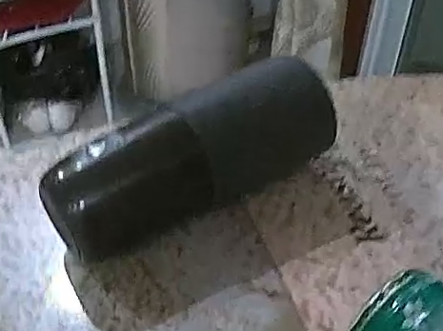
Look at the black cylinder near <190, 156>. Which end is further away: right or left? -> Right.
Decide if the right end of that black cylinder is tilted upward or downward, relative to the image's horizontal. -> Up.
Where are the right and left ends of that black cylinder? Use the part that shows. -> <328, 93> and <58, 232>
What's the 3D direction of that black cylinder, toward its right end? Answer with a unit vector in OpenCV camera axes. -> [0.83, -0.44, 0.35]
